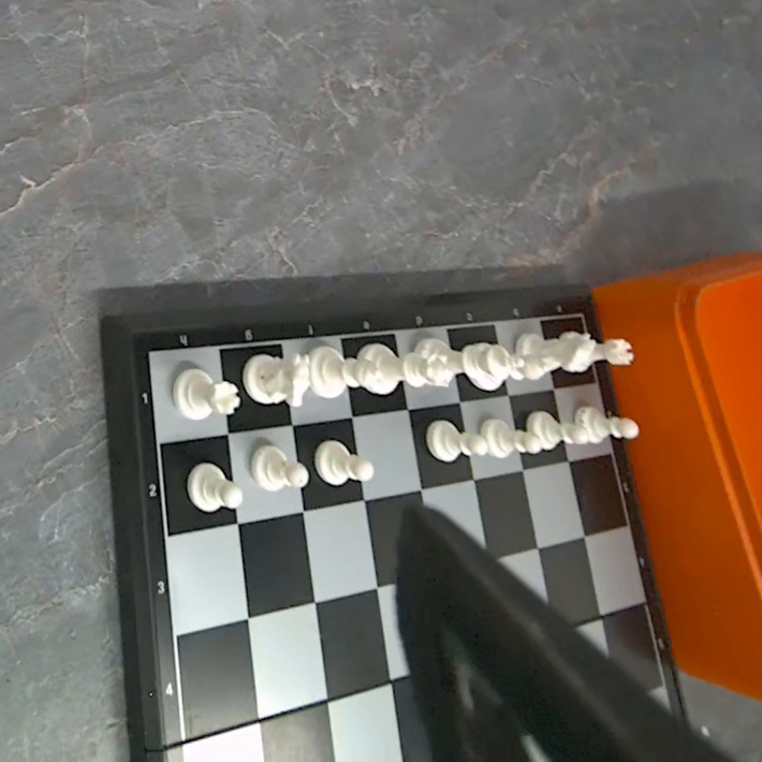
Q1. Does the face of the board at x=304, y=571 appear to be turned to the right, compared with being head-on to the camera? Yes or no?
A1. Yes

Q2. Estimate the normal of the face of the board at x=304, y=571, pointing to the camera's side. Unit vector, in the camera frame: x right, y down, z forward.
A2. (0.67, -0.01, -0.74)

